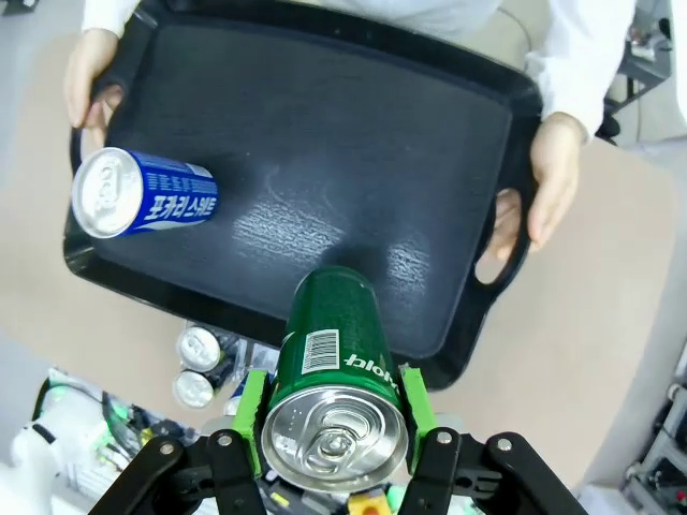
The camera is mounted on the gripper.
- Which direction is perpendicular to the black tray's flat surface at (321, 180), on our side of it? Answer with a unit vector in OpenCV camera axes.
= (-0.02, 0.11, -0.99)
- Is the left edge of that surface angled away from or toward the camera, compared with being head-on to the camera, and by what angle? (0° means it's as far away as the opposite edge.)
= 5° away from the camera
